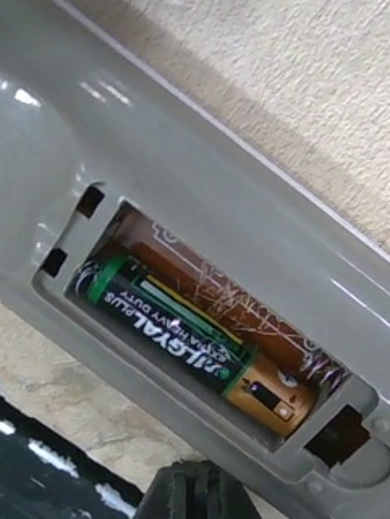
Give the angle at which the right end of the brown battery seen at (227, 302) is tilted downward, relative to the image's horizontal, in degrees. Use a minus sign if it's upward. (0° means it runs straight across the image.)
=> 37
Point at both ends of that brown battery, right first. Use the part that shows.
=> (335, 384) and (118, 219)
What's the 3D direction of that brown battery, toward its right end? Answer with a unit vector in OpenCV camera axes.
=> (0.80, 0.60, -0.05)
